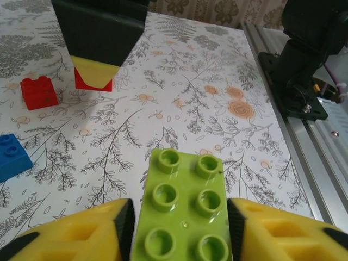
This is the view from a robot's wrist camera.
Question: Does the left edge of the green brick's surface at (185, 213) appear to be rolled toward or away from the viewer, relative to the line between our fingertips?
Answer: Toward

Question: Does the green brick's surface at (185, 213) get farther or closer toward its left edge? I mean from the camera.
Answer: Closer

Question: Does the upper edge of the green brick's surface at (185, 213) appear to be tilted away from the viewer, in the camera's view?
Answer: Yes

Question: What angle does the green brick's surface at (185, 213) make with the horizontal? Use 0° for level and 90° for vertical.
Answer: 3 deg

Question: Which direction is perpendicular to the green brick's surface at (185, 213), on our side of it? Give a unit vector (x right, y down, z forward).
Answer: [0.16, -0.66, -0.73]

